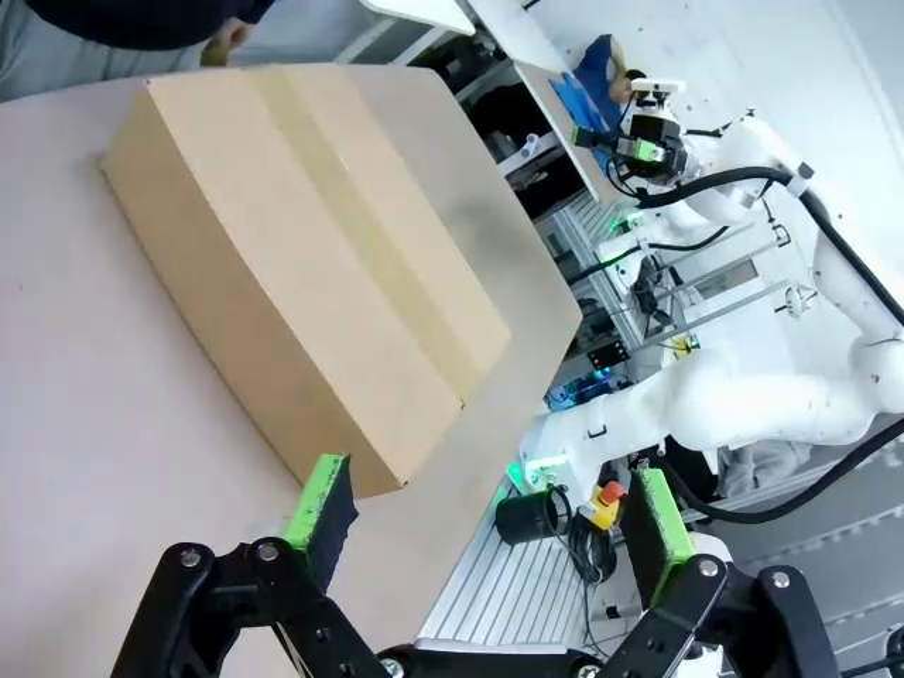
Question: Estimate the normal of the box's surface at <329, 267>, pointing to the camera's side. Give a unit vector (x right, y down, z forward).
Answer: x=0.73, y=-0.36, z=-0.58

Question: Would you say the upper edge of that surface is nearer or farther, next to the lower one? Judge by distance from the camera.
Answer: Farther

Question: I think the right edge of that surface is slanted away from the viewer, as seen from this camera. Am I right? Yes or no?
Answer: Yes

